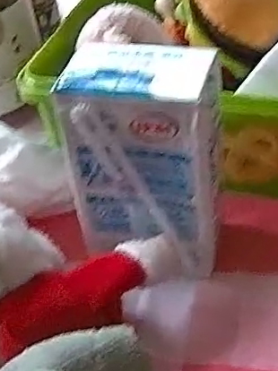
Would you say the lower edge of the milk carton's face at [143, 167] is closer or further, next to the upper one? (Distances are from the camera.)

Further

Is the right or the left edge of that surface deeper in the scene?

The left edge

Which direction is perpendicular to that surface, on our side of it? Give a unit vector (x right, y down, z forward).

[-0.26, 0.64, -0.72]

